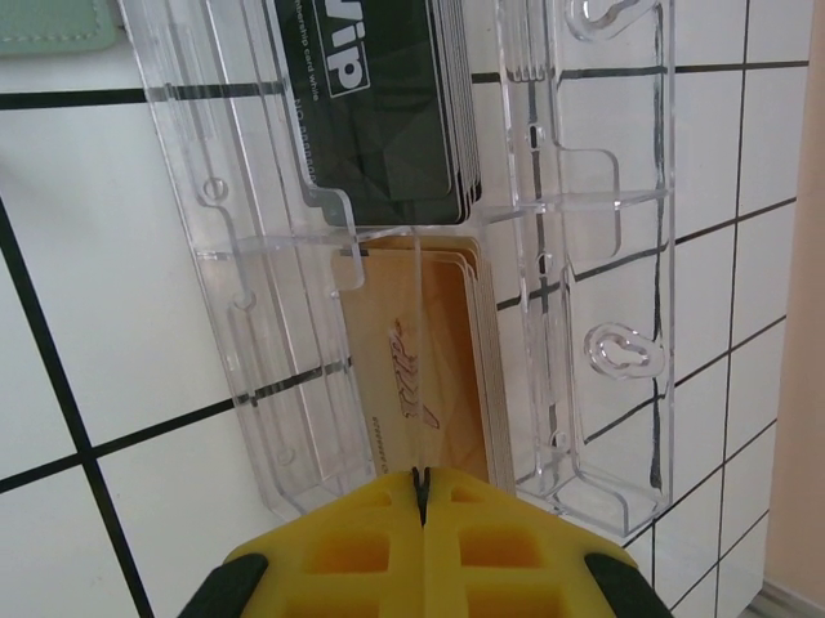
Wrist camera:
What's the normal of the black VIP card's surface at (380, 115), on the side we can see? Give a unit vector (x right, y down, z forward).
[-0.60, 0.33, -0.72]
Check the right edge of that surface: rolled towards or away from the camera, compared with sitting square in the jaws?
Towards the camera.
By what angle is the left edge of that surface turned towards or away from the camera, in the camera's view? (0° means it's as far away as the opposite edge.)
Away from the camera by 40 degrees.
